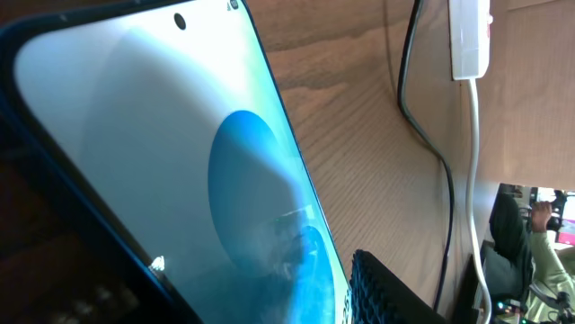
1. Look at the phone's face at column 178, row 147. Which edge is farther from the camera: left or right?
Right
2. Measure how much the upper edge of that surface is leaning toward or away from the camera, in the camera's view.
Away by 3 degrees
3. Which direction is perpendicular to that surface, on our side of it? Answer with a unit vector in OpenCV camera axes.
x=0.75, y=-0.01, z=-0.66
